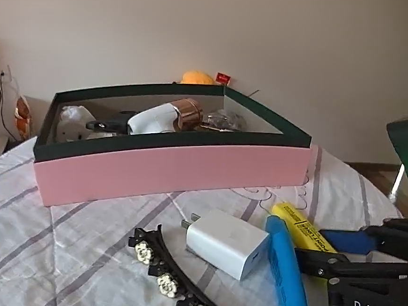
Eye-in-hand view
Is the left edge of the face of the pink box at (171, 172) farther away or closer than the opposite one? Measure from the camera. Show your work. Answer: Normal (right, down, forward): x=0.34, y=0.38, z=-0.86
Result: Closer
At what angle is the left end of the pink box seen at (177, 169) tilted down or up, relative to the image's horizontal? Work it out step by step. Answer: Ends: left (36, 187); right (318, 166)
Result: 4° down
